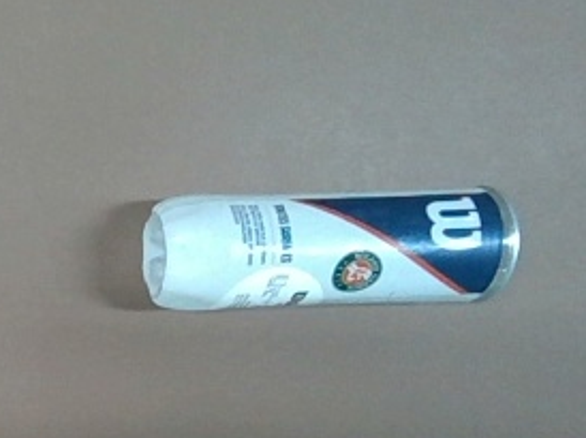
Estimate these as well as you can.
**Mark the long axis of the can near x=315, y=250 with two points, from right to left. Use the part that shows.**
x=518, y=243 and x=144, y=257

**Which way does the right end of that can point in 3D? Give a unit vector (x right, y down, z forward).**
[0.93, -0.01, 0.37]

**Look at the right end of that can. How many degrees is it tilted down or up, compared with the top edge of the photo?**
up by 2 degrees

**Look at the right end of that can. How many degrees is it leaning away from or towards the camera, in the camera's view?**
away by 24 degrees

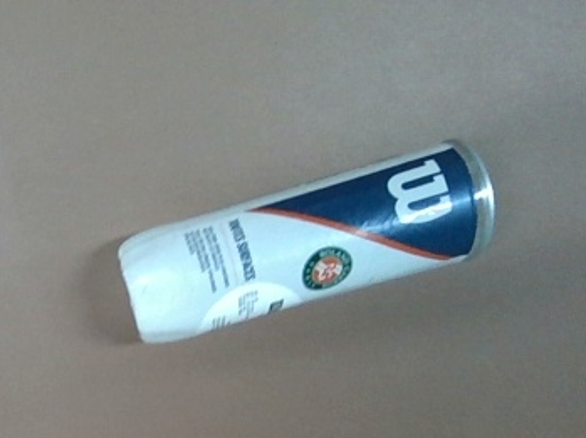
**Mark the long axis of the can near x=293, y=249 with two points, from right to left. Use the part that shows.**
x=494, y=195 and x=128, y=294

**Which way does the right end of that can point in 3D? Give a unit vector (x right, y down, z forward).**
[0.94, -0.23, 0.23]

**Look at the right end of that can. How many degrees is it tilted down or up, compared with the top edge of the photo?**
up by 15 degrees

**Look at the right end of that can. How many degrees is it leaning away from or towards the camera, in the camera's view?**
away by 14 degrees

